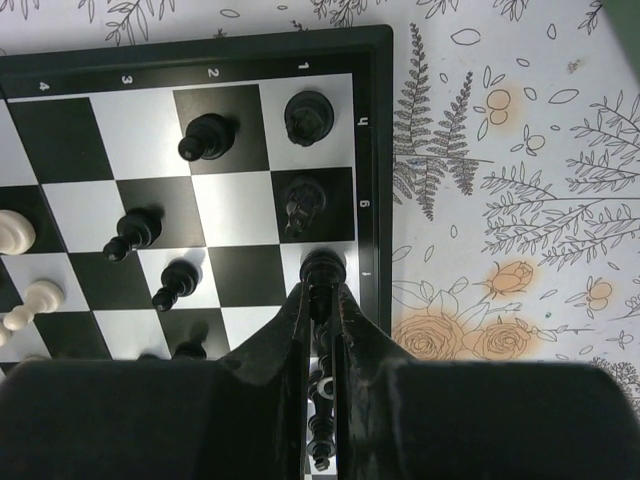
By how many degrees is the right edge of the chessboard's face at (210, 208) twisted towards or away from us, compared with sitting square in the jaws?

3° towards us

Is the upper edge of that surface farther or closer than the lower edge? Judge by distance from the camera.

Closer

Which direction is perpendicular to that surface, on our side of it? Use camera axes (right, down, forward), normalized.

(-0.06, 0.44, -0.90)

